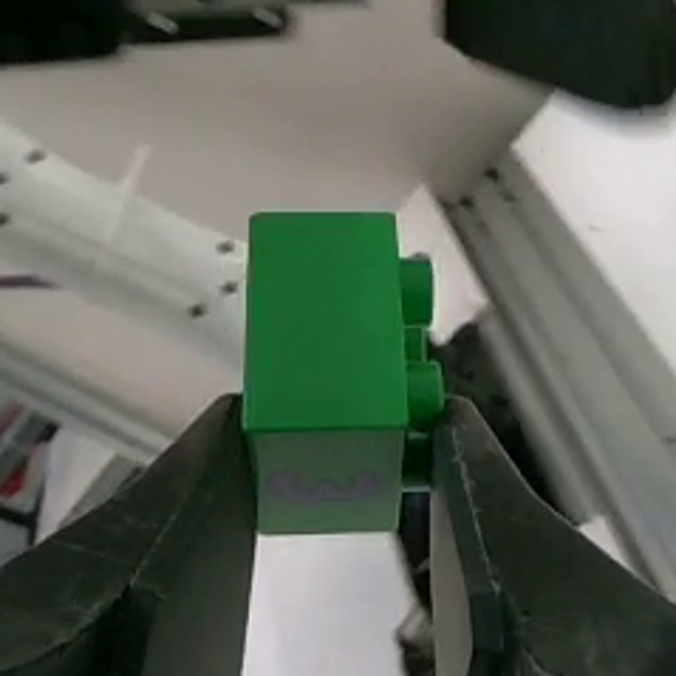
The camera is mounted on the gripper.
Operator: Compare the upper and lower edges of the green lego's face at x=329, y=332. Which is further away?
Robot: Upper
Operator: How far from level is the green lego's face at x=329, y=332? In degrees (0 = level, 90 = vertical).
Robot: 53 degrees
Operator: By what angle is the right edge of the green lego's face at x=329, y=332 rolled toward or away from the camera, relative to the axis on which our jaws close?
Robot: 1 degree away
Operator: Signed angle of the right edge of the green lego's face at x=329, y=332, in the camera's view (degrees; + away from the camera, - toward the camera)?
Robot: -2
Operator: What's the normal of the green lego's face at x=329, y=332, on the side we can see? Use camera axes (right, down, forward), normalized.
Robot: [-0.02, -0.51, -0.86]
